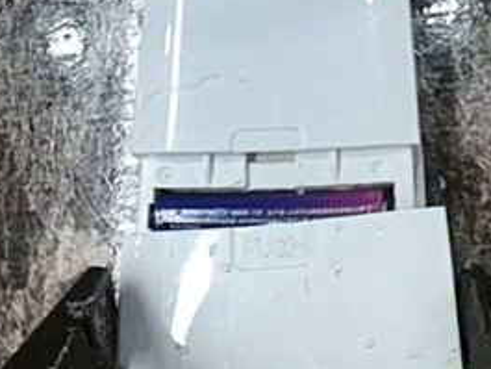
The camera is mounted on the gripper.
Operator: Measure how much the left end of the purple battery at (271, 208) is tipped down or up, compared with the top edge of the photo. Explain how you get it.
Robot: Ends: left (150, 211); right (392, 199)
Result: 3 deg down.
